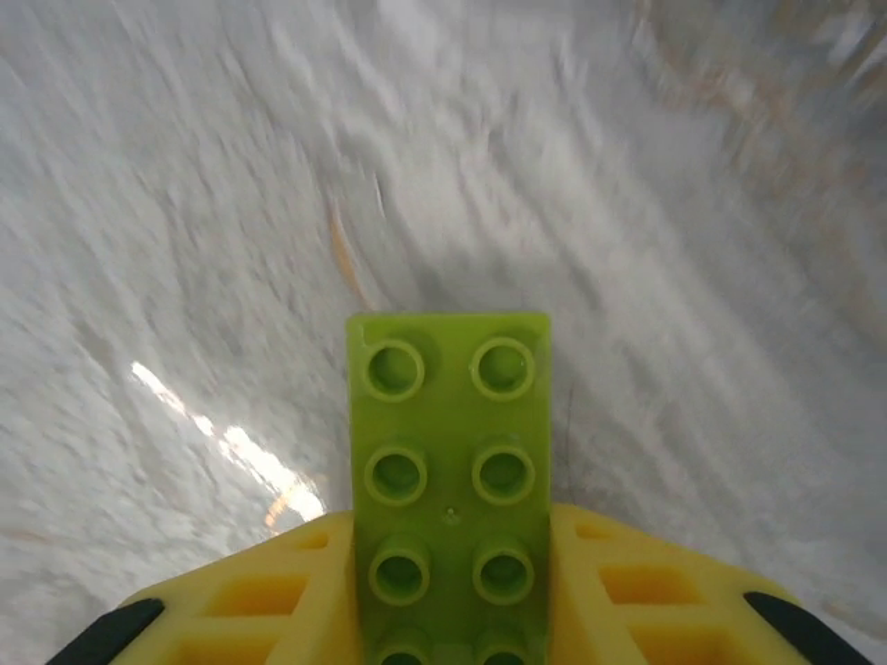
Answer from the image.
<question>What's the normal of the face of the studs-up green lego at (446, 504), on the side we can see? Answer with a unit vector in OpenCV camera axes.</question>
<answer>x=-0.01, y=0.07, z=-1.00</answer>
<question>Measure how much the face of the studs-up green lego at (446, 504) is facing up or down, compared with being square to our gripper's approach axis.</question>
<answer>up by 21 deg</answer>
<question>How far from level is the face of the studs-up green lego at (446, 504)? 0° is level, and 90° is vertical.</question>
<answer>1 deg</answer>
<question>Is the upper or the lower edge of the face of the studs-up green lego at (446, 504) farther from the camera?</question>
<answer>lower</answer>
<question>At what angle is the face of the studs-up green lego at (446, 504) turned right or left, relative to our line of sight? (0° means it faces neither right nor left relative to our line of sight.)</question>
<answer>0 deg</answer>
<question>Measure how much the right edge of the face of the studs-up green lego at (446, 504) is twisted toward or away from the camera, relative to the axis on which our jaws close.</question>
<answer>0 deg</answer>
